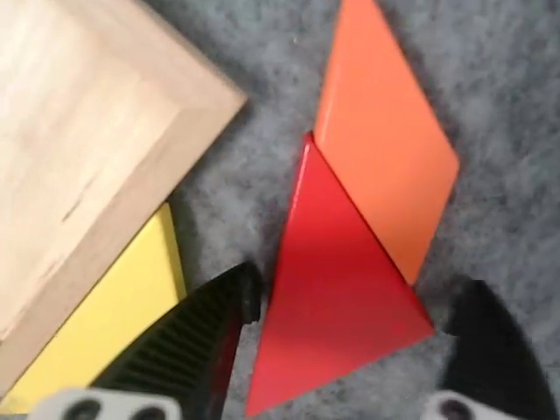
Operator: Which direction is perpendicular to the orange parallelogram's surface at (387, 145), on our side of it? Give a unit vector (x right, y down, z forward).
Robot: x=0.01, y=0.39, z=-0.92
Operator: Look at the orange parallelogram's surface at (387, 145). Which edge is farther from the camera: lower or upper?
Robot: lower
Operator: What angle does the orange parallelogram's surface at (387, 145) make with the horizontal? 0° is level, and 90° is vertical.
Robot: 2°
